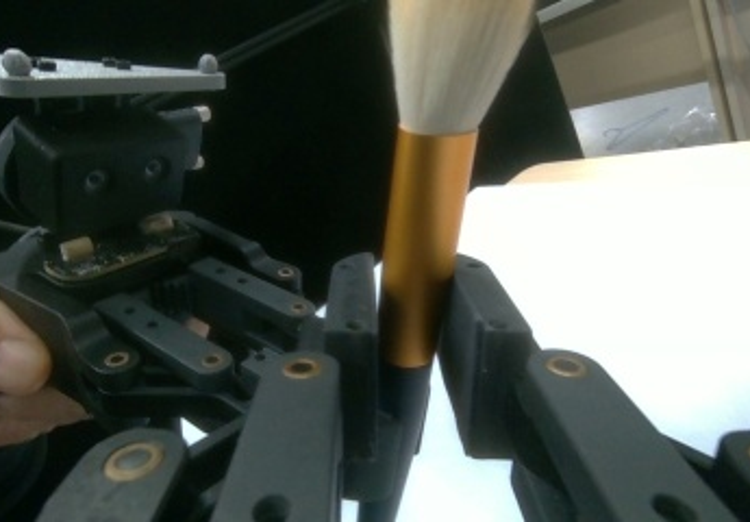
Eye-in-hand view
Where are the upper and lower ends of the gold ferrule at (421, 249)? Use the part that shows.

(441, 128) and (401, 367)

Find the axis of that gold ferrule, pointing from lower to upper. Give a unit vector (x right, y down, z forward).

(0.12, -0.93, -0.33)

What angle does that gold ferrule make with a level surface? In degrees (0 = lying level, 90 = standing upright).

55°.

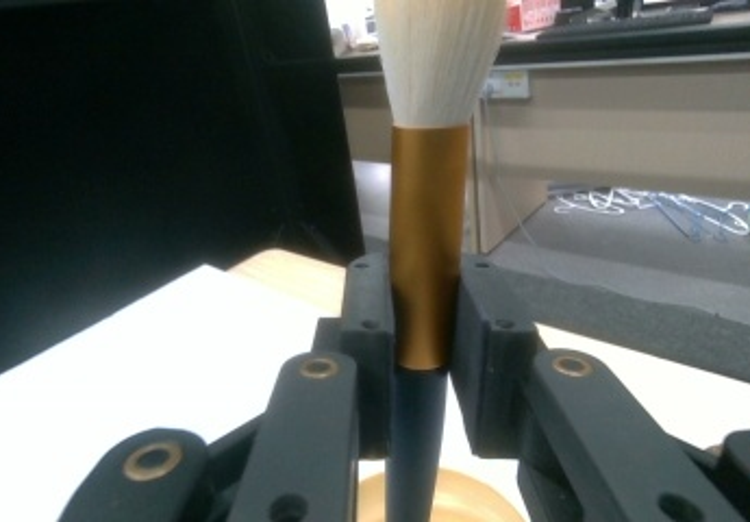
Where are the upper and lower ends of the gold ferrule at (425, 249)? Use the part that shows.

(430, 127) and (419, 369)

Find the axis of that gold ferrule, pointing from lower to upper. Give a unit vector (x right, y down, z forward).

(0.01, -0.96, -0.28)

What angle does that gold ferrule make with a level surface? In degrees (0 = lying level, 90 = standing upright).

75°.

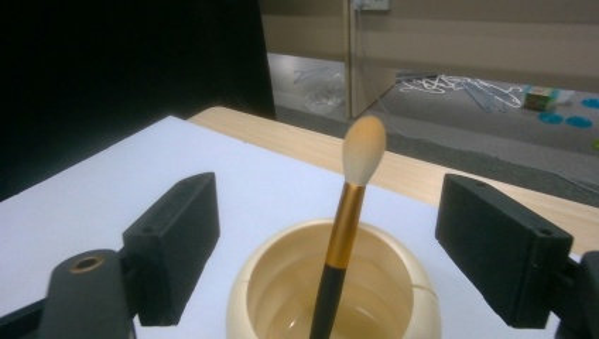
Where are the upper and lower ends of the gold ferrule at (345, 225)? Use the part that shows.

(356, 184) and (334, 267)

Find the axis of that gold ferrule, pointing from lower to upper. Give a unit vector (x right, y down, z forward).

(0.22, -0.96, -0.14)

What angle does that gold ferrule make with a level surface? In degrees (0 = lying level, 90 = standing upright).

56°.

